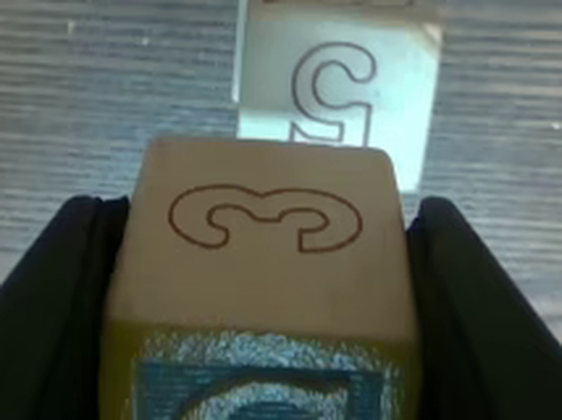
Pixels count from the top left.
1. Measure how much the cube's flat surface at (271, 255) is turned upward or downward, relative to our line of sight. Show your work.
Normal (right, down, forward): x=0.10, y=-0.75, z=-0.65
Result: 46° upward
